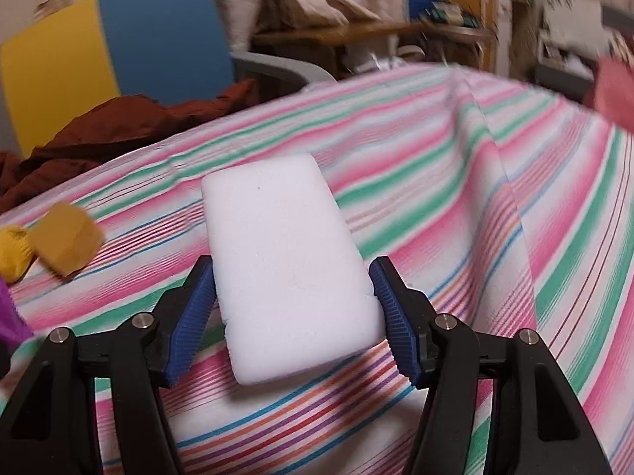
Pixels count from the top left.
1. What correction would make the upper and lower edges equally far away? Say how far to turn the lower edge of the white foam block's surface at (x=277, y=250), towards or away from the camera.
turn it away from the camera by 28°
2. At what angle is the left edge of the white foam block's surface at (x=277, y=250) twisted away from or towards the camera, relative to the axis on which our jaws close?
away by 1°
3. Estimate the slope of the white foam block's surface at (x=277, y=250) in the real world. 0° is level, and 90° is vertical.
17°
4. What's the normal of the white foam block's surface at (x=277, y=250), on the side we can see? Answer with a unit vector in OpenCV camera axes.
(0.06, -0.50, -0.86)
